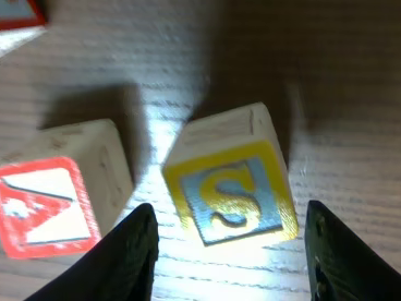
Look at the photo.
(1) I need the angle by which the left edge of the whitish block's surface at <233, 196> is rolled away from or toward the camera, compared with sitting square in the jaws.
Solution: 2° away
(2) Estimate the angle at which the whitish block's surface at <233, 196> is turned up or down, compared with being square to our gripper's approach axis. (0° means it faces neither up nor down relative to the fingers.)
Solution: 13° up
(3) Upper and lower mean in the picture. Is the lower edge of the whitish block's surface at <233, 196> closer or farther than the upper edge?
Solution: Farther
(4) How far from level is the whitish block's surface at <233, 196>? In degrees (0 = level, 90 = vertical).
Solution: 5°
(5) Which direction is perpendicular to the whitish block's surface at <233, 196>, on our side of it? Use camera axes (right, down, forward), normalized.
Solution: (-0.10, 0.32, -0.94)
